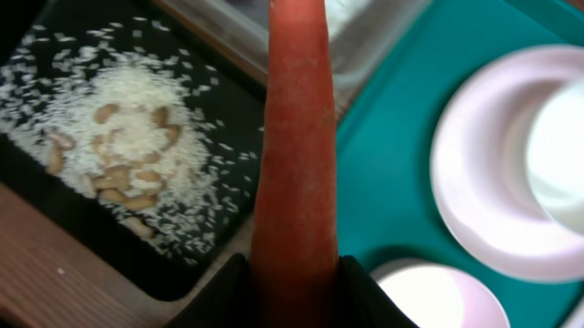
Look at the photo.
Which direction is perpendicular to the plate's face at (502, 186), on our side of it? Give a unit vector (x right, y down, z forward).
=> (-0.05, 0.05, -1.00)
